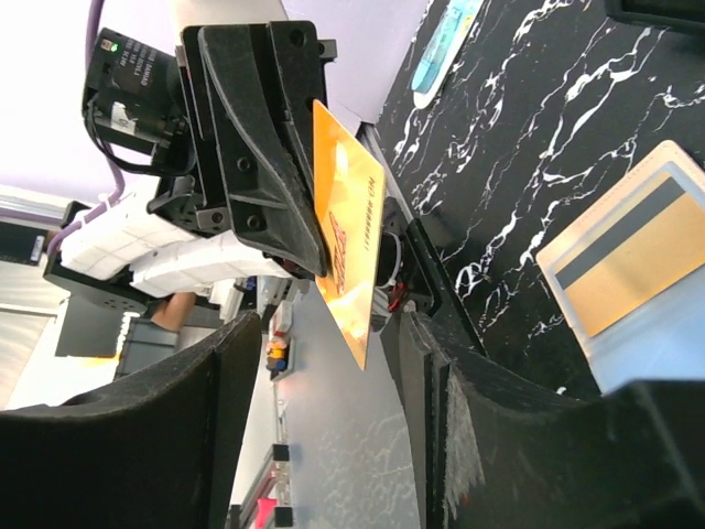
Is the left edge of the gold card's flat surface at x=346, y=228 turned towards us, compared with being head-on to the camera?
no
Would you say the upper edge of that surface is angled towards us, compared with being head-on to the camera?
yes
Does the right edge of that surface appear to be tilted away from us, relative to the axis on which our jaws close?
no
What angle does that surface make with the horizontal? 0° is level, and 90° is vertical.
22 degrees
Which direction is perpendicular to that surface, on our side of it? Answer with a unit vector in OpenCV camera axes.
x=-0.92, y=0.20, z=-0.34
